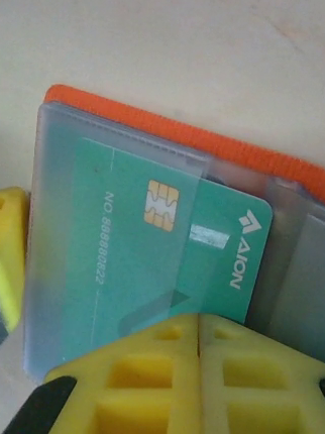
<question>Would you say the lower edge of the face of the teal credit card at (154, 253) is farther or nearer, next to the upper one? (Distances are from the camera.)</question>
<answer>farther</answer>
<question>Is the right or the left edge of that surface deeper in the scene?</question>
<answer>the left edge</answer>
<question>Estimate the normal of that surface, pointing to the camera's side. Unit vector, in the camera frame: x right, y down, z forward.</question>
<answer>(-0.51, 0.24, -0.83)</answer>
